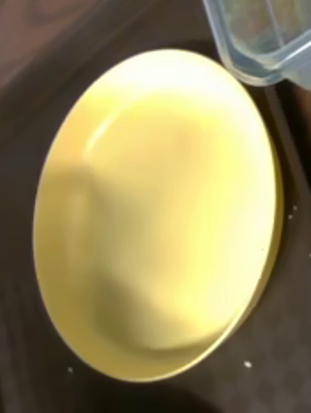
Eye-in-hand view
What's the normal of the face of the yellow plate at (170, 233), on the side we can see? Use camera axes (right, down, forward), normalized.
[-0.72, -0.13, -0.68]
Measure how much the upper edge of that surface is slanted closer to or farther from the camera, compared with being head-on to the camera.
Farther by 8 deg.
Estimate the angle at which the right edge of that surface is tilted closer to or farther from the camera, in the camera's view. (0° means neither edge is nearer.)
Closer by 45 deg.
